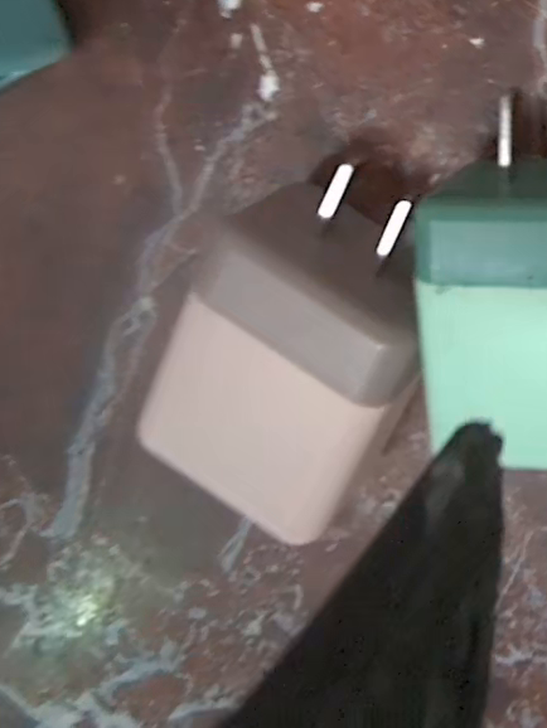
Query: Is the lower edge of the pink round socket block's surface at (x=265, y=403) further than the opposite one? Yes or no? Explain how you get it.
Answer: Normal (right, down, forward): (-0.52, 0.44, -0.73)
Result: Yes.
